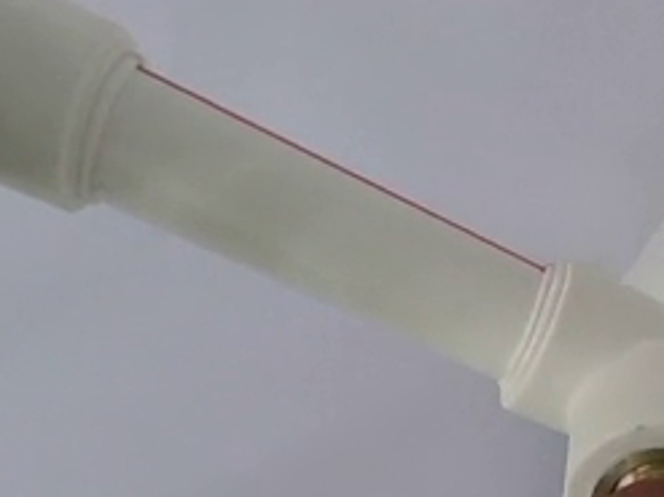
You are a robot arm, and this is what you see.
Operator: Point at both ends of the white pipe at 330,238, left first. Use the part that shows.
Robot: 102,127 and 525,332
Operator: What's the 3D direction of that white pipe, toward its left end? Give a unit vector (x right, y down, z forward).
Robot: [-0.91, -0.41, 0.02]
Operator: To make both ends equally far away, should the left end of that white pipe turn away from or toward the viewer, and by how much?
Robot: turn it 2 degrees toward the viewer
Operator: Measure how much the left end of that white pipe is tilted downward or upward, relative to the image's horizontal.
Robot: 26 degrees upward
